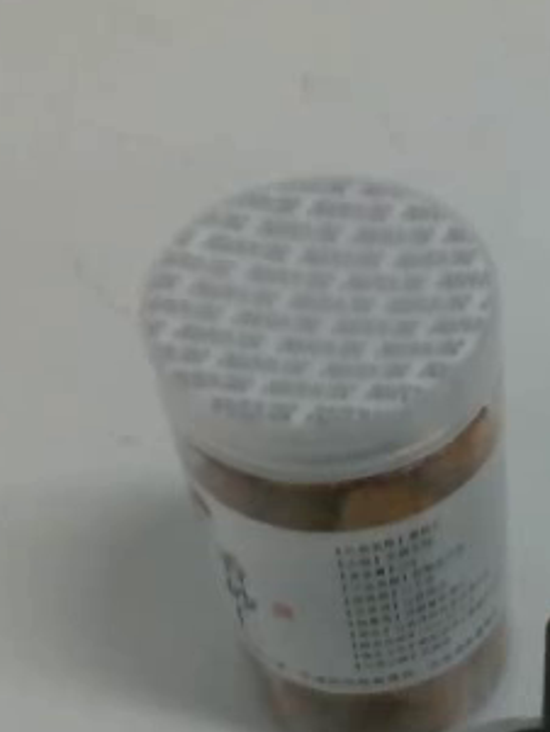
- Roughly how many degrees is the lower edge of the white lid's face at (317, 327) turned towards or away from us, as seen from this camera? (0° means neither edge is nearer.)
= towards us by 43 degrees
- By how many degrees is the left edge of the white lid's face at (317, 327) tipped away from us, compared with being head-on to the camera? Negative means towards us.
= 7
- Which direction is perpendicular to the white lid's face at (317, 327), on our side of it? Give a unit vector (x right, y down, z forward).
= [-0.11, -0.66, -0.75]
